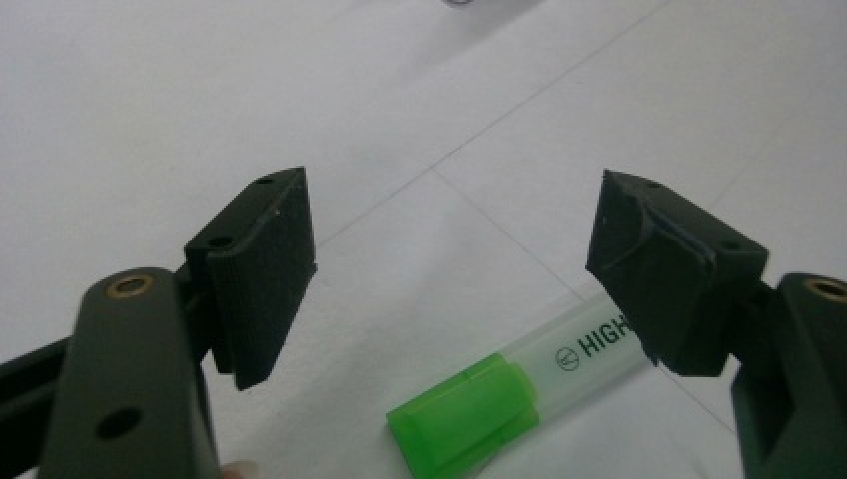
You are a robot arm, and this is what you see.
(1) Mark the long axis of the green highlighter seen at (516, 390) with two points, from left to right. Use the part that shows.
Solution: (402, 456) and (629, 324)
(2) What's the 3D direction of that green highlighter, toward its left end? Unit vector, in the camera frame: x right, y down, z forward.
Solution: [-0.88, 0.39, -0.27]
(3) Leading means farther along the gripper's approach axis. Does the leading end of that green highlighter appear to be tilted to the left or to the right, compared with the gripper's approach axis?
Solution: To the right
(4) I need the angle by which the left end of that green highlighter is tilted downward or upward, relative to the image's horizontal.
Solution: Downward by 30°
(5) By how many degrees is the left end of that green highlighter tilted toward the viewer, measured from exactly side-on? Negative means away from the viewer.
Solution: 18
